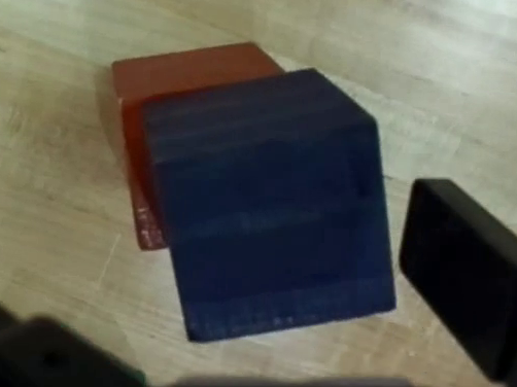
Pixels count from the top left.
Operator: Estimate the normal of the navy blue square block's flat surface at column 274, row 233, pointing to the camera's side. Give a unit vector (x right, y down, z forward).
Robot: x=0.19, y=0.34, z=-0.92
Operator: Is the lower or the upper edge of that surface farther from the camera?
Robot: The lower edge.
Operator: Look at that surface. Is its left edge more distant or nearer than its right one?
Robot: Nearer.
